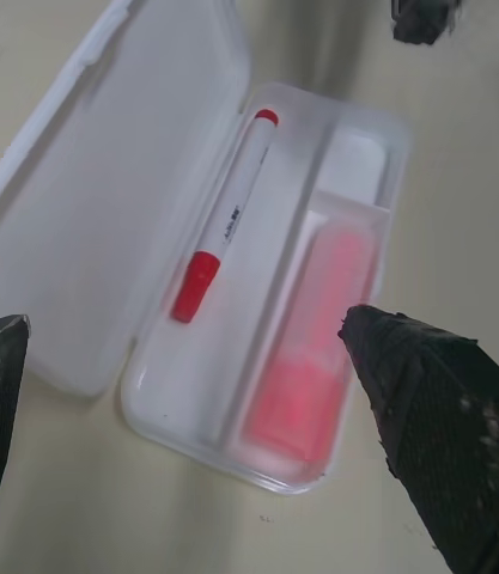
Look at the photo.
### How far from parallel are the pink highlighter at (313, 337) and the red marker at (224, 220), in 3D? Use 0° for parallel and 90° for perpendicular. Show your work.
Ends: upper (347, 222); lower (278, 452)
Axis, lower to upper (right, down, forward): [0.31, -0.84, 0.46]
Other ends: upper (270, 110); lower (180, 321)
Other axis, lower to upper: [0.31, -0.84, 0.44]
Result: 1 deg

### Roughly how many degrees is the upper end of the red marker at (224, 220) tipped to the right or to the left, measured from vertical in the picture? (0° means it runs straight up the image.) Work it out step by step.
Ends: upper (270, 110); lower (180, 321)
Result: 23 deg to the right

